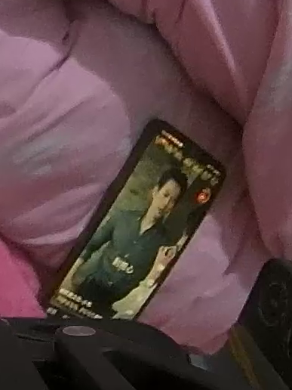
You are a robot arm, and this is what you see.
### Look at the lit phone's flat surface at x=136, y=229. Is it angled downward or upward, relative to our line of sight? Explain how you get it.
Normal (right, down, forward): [0.43, 0.27, -0.86]
Result: Down

